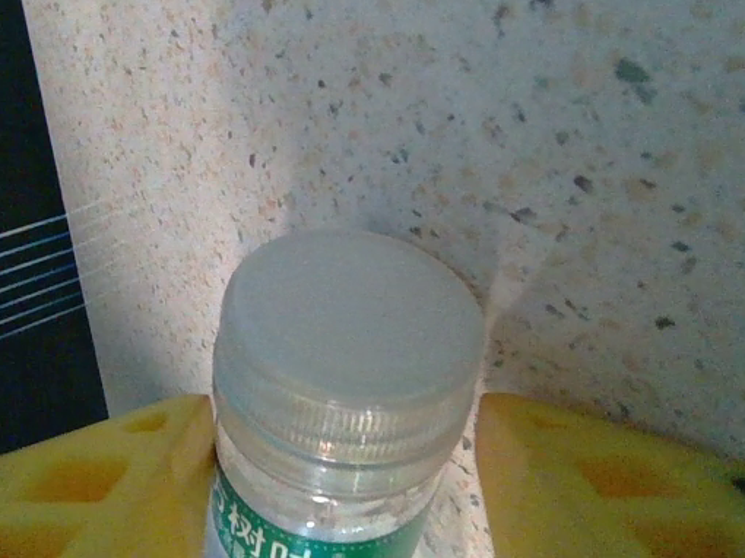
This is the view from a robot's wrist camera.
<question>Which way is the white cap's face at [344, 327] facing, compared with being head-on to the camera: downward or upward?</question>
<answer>Up</answer>
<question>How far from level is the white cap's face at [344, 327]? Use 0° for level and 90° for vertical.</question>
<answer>90°</answer>
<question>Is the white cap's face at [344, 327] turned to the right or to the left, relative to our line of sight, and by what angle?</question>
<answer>Right by 4°</answer>
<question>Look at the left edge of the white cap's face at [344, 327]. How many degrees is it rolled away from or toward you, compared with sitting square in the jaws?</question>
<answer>Toward by 4°</answer>
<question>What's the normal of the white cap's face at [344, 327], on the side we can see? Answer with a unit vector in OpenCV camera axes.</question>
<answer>[0.09, -0.73, -0.68]</answer>
